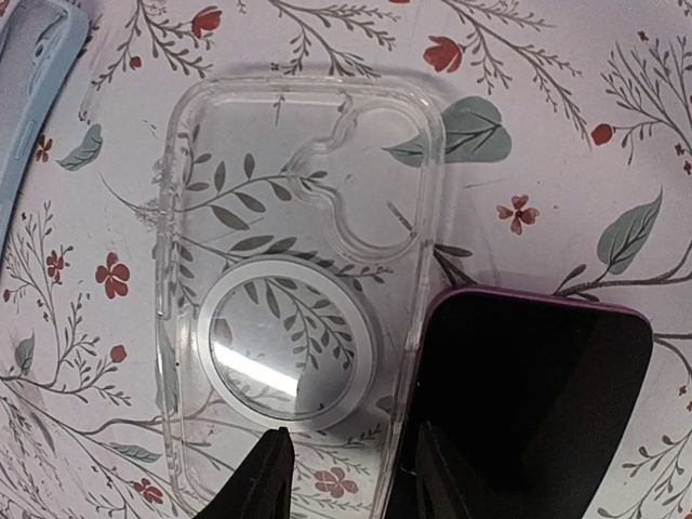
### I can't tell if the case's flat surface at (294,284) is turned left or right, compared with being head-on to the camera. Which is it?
left

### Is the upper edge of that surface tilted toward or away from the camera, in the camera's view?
toward

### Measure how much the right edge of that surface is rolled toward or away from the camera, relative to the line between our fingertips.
7 deg toward

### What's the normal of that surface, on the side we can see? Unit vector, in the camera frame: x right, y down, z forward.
x=-0.14, y=0.10, z=-0.99

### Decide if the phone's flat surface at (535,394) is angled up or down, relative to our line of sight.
down

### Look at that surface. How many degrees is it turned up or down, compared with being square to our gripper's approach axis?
19 deg up

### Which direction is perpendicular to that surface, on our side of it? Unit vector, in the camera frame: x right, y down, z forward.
x=-0.16, y=0.12, z=-0.98

